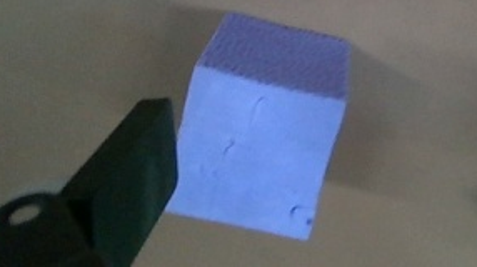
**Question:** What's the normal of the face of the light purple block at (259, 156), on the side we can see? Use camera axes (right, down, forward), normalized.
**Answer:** x=-0.11, y=0.47, z=-0.87

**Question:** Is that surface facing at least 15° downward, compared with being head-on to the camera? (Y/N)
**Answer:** Y

